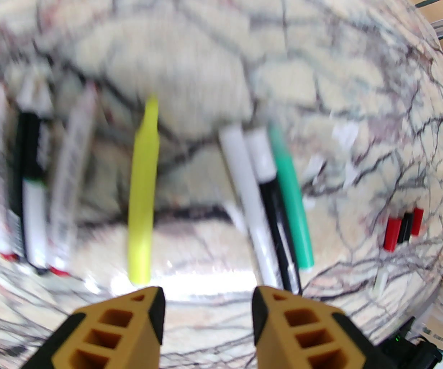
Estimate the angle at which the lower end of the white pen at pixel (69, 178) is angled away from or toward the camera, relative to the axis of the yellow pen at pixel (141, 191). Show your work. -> Ends: lower (61, 275); upper (94, 83)
Axis, upper to lower (right, down, forward): x=-0.19, y=0.98, z=-0.03
Other ends: lower (138, 284); upper (152, 97)
Other axis, upper to lower: x=-0.10, y=0.99, z=0.05
Result: 0°
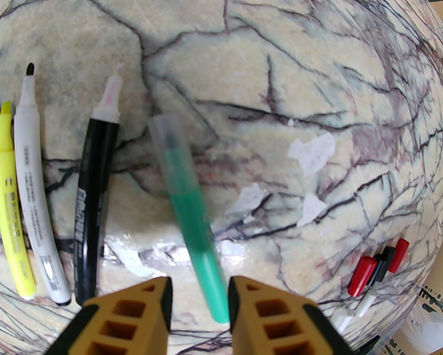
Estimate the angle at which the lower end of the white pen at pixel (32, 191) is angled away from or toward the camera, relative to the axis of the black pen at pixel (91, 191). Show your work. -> Ends: lower (65, 304); upper (29, 74)
Axis, upper to lower (right, down, forward): x=0.00, y=0.98, z=0.20
Other ends: lower (87, 306); upper (116, 76)
Other axis, upper to lower: x=-0.25, y=0.96, z=0.13
Result: toward the camera by 8°
